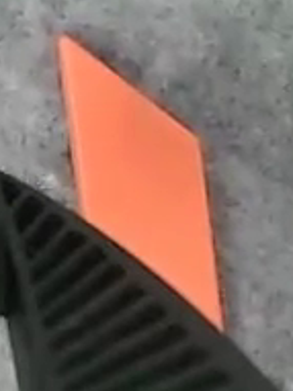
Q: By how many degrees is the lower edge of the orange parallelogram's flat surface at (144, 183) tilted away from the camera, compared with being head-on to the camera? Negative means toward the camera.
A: 7
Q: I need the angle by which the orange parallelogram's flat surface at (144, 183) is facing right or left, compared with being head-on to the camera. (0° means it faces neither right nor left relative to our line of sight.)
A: 13° right.
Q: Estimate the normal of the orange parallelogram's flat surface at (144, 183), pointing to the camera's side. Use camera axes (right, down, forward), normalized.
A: x=0.22, y=0.13, z=-0.97
